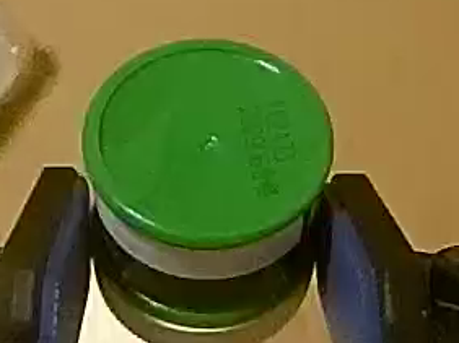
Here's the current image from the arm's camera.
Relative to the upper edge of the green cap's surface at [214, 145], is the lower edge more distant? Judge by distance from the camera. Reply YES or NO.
NO
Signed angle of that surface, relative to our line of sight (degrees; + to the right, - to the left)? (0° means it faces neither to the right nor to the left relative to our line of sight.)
-1
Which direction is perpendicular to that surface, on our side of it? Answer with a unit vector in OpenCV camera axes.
[0.00, -0.53, -0.85]
